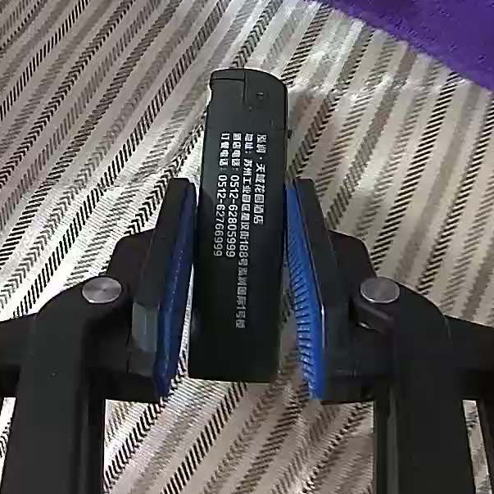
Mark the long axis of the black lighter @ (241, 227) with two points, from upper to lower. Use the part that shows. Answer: (245, 69) and (236, 382)
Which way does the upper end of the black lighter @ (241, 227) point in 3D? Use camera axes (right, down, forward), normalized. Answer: x=0.02, y=-0.99, z=0.15
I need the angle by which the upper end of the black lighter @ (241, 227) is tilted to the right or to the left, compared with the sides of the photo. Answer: 2° to the right
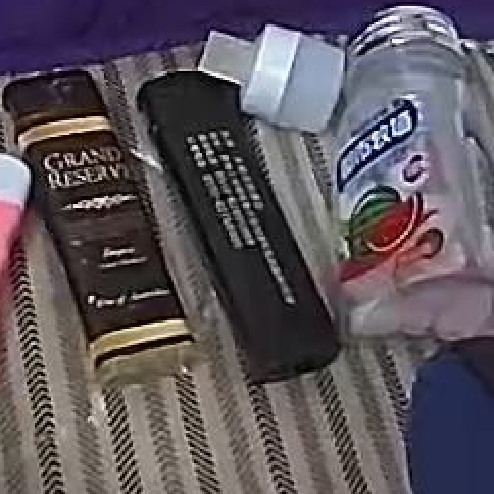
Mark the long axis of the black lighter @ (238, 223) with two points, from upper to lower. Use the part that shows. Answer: (173, 67) and (300, 380)
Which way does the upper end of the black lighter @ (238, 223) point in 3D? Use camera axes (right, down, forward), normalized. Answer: x=-0.35, y=-0.84, z=0.41
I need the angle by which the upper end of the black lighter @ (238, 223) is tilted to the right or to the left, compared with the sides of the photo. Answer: 22° to the left
